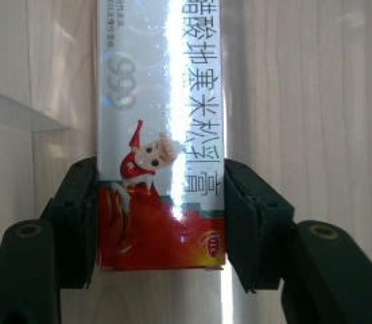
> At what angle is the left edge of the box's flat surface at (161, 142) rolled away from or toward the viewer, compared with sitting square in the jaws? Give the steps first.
Normal (right, down, forward): x=0.15, y=-0.03, z=-0.99
Line between the fingertips: x=0.98, y=0.01, z=0.19
Result: 2 degrees away
